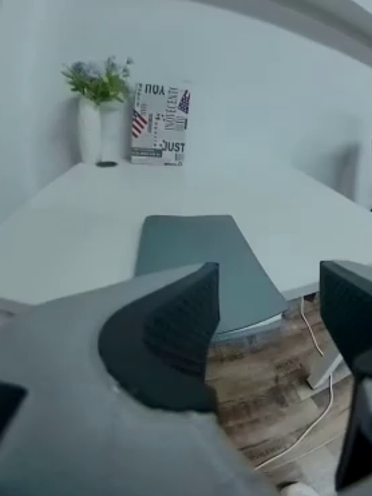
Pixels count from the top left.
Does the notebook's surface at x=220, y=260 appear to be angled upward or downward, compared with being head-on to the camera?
Up
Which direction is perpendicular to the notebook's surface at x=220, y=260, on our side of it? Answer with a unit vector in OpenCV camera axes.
x=0.00, y=-0.79, z=-0.61
